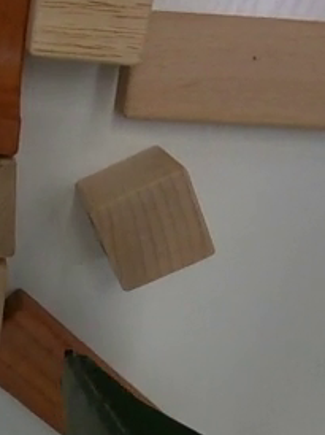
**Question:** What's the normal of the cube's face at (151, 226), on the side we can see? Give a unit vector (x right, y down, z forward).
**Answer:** [0.26, 0.32, -0.91]

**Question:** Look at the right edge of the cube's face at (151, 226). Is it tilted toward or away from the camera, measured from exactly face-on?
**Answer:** Away.

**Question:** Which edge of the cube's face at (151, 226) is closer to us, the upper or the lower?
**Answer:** Upper.

